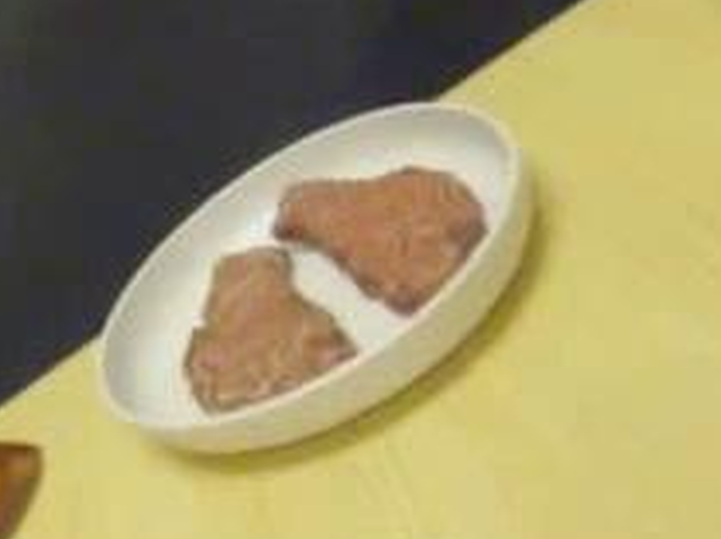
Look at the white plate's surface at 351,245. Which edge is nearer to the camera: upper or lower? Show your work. Normal (right, down, forward): [-0.48, -0.67, -0.57]
Result: lower
